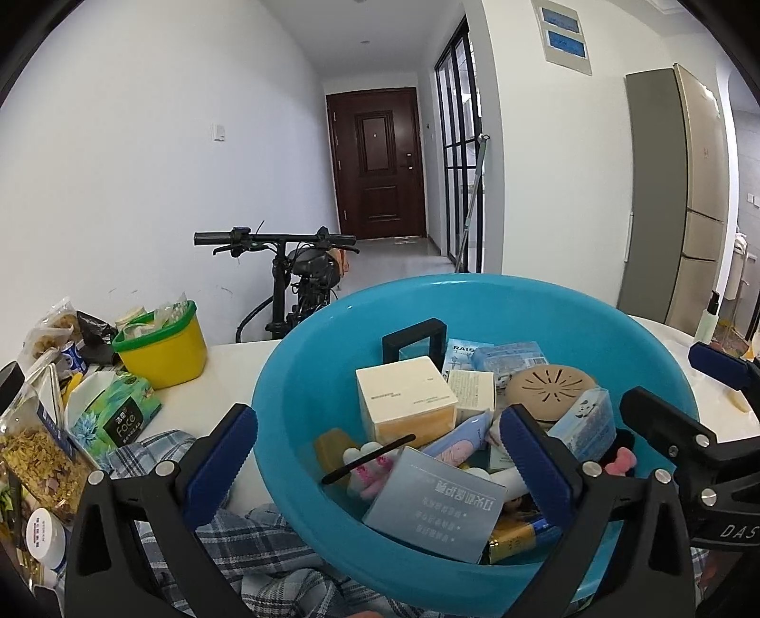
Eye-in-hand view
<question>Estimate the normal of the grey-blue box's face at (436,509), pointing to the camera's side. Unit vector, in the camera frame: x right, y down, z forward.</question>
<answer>[0.05, -0.63, -0.78]</answer>
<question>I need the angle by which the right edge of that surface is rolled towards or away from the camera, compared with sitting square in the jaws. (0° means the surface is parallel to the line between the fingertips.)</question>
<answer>away from the camera by 2 deg</answer>
